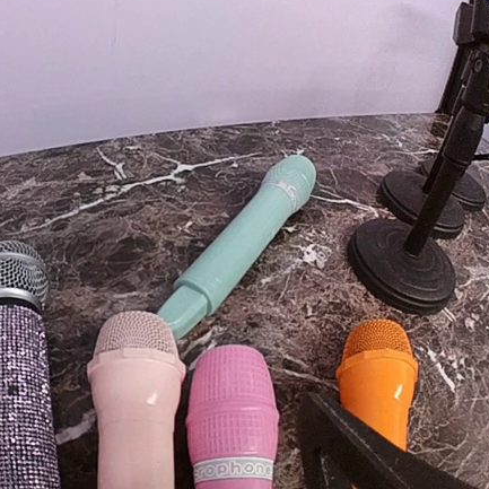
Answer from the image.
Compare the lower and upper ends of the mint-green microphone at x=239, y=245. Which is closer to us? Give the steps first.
Ends: upper x=307, y=158; lower x=166, y=329
Axis, lower to upper (right, down, forward): x=0.46, y=-0.56, z=0.69
Result: the lower end
